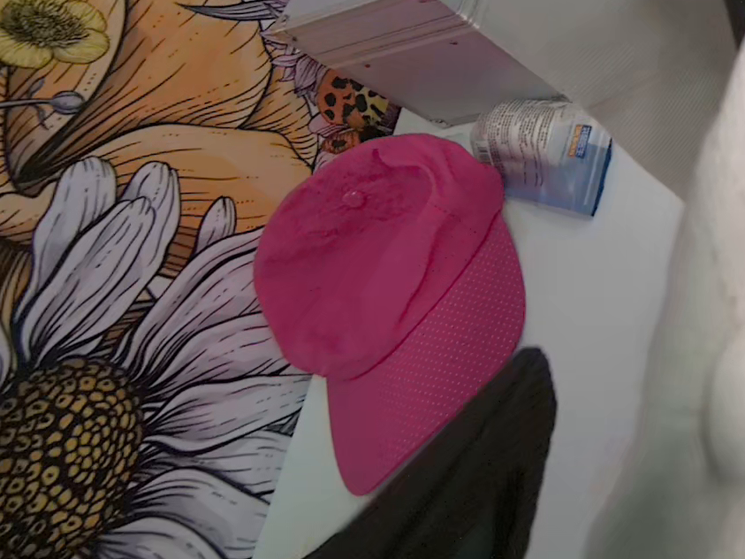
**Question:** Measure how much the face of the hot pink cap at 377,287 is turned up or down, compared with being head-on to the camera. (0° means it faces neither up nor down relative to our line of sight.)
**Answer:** down by 6 degrees

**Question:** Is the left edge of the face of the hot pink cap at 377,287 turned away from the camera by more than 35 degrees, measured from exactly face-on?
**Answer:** yes

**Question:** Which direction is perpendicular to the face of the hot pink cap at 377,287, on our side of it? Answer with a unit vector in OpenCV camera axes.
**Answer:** (-0.76, 0.06, -0.65)

